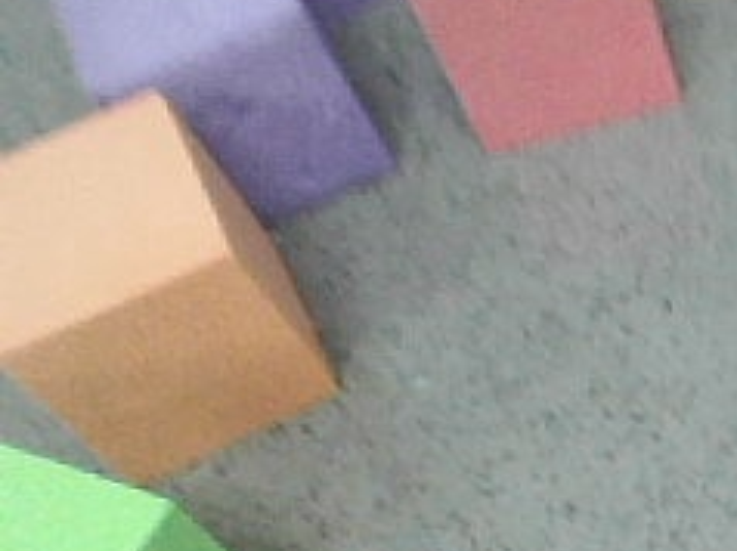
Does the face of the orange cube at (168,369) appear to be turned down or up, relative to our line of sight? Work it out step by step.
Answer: Normal (right, down, forward): x=0.31, y=0.64, z=-0.70
Result: down
